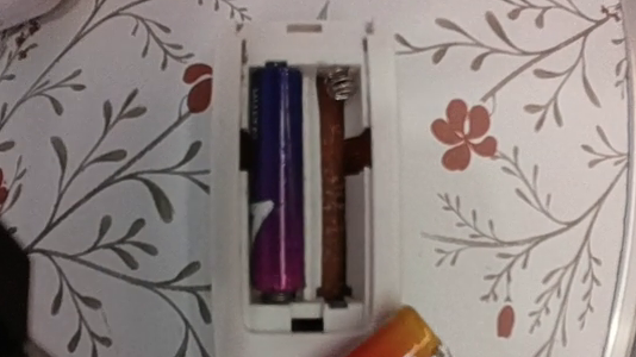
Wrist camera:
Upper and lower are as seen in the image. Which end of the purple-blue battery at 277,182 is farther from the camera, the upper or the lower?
the upper end

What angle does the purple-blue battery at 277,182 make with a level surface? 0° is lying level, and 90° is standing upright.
1 degree

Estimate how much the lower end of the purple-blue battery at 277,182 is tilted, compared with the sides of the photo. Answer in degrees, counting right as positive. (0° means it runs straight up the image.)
0

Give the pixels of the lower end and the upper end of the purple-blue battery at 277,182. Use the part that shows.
278,301 and 277,62

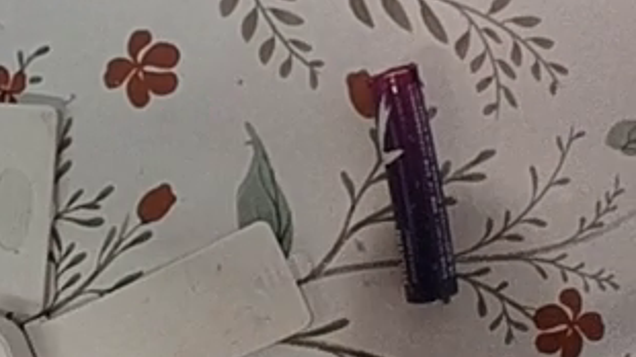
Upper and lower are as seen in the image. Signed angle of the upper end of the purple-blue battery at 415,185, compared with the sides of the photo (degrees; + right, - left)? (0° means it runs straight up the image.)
-10

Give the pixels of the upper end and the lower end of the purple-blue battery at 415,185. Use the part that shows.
391,68 and 432,303

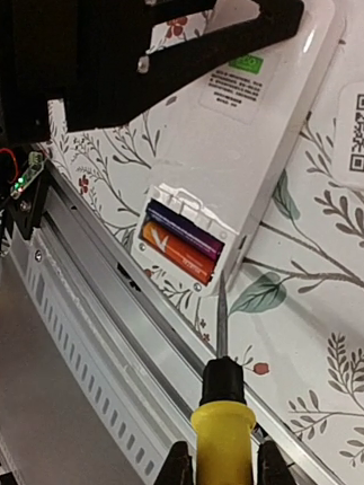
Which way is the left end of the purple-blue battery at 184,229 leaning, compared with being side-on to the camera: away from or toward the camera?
away from the camera

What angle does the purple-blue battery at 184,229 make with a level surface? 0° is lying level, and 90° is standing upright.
6 degrees

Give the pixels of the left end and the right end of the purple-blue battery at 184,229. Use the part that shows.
147,206 and 221,253

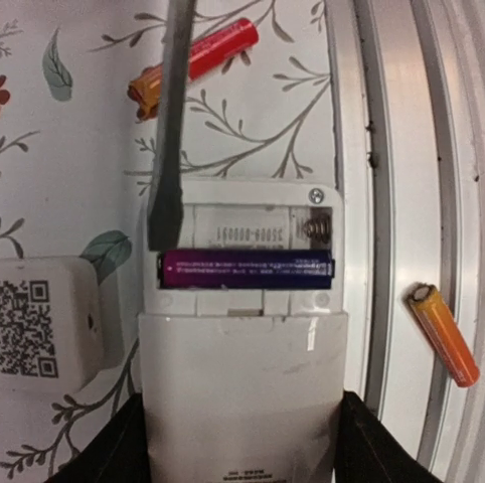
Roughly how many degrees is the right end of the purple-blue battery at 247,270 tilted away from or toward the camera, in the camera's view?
away from the camera by 5 degrees

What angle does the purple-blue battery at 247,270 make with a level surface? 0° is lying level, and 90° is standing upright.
1 degree

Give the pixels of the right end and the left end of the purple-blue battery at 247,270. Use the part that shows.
334,270 and 159,268

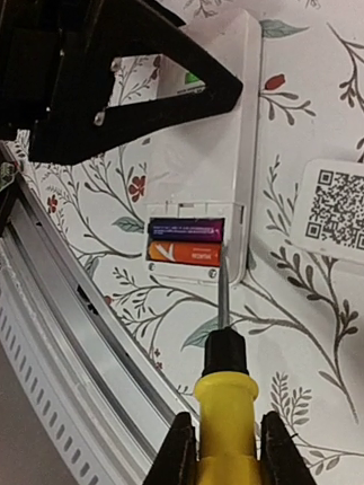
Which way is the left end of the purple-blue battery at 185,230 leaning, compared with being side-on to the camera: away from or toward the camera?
away from the camera

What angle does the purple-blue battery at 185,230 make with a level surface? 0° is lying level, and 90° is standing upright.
3 degrees

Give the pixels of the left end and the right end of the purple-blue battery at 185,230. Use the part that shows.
148,228 and 223,232

